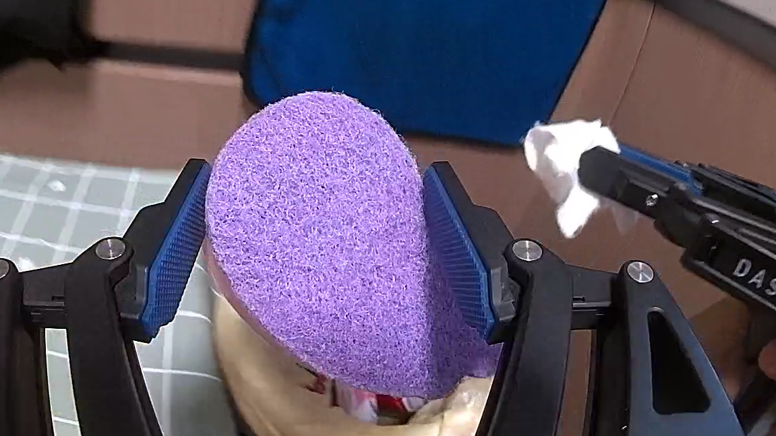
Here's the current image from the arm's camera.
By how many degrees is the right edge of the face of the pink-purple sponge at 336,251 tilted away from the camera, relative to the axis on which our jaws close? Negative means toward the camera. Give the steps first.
Normal (right, down, forward): x=0.35, y=-0.25, z=-0.90
Line between the fingertips: x=0.98, y=-0.03, z=0.18
Result: 11
